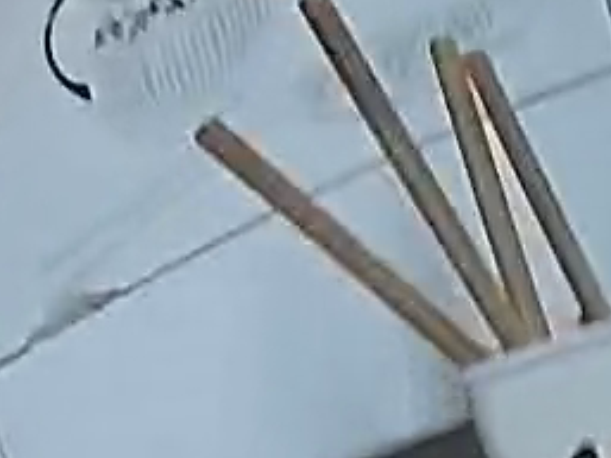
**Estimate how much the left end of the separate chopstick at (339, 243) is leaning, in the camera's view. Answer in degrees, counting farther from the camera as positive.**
-5

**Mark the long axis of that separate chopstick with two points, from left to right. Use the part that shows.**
(199, 125) and (479, 364)

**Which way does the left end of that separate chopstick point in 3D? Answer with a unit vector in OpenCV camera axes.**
x=-0.75, y=-0.66, z=-0.07

